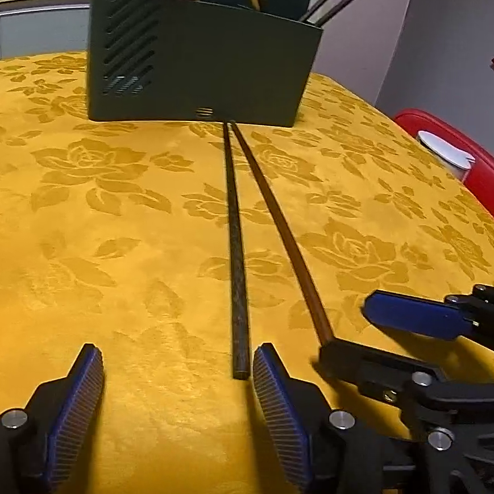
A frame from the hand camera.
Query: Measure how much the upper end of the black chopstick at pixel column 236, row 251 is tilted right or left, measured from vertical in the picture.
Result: Left by 4 deg.
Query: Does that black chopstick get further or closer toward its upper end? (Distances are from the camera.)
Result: Further.
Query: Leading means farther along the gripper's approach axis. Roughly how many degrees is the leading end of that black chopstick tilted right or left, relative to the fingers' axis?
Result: Right by 6 deg.
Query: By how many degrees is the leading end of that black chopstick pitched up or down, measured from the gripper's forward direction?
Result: Up by 31 deg.
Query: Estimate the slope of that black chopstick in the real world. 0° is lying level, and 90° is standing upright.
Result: 0 deg.
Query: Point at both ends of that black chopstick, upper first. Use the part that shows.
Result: column 225, row 122 and column 241, row 380
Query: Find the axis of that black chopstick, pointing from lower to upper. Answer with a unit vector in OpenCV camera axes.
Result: (-0.07, -0.68, 0.73)
